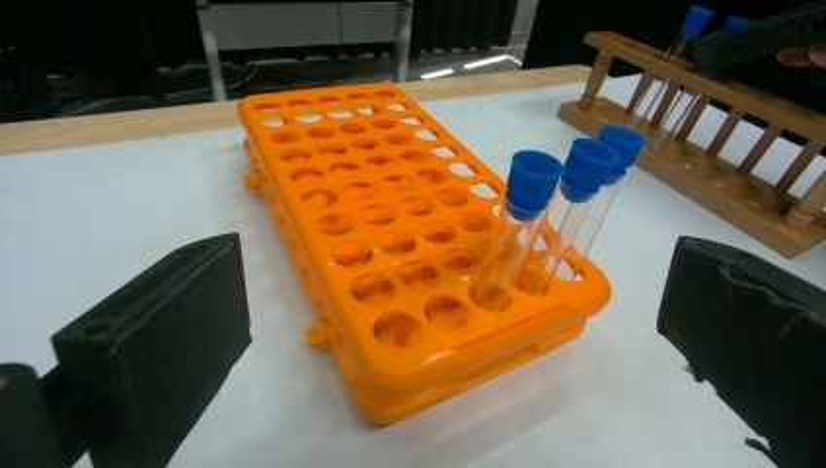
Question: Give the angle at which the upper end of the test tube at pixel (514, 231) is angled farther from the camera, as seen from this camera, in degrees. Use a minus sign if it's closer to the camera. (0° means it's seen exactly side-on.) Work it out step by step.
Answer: Ends: upper (543, 152); lower (485, 308)
Axis, lower to upper (right, down, forward): (0.08, -0.67, -0.73)
Result: -46

